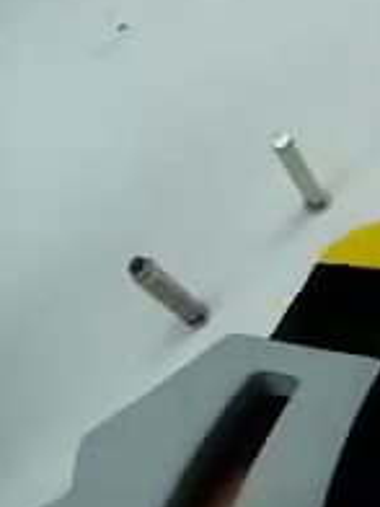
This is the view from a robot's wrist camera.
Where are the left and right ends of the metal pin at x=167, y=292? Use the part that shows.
x=131, y=261 and x=205, y=321
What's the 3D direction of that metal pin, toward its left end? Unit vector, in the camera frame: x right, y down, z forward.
(-0.49, -0.48, -0.73)
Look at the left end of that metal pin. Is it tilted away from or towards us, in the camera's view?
towards
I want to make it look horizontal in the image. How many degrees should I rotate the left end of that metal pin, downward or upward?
turn it 39° down
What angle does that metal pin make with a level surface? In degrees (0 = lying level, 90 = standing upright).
90°
